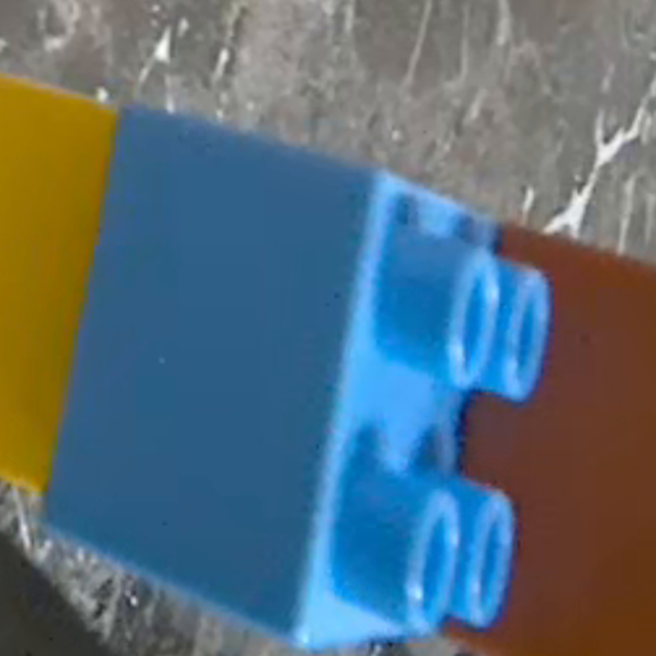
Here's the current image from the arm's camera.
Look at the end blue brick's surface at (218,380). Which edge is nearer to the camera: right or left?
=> The right edge
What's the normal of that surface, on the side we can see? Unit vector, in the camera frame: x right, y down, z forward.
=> x=-0.39, y=-0.06, z=-0.92
